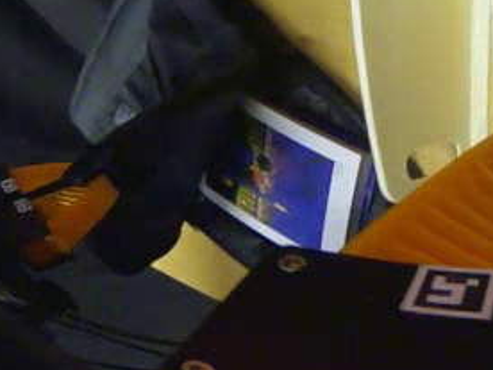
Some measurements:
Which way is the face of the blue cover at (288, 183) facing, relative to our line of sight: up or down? down
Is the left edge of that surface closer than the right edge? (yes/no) no
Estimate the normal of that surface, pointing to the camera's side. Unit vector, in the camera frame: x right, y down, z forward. [-0.70, 0.25, -0.66]
